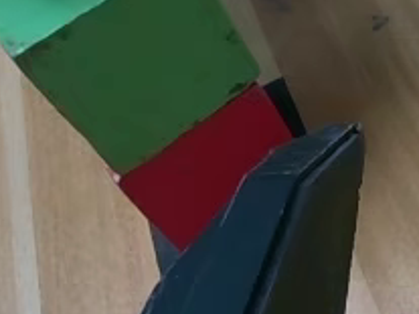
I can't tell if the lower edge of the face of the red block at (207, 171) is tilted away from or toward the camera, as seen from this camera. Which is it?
away
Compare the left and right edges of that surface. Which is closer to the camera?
left
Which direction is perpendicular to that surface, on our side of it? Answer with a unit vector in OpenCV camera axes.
x=0.39, y=0.60, z=-0.70
